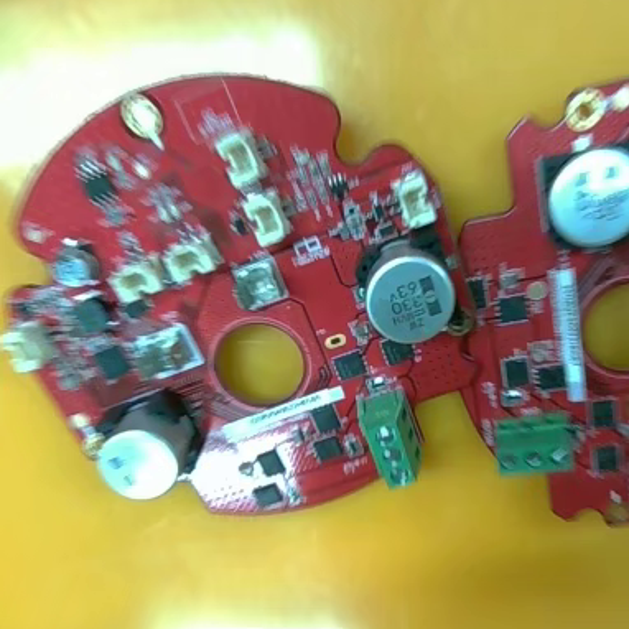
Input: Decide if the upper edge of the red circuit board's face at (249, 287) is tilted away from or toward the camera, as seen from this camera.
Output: toward
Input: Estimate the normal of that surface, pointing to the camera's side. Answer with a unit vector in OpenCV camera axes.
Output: (-0.05, 0.30, -0.95)
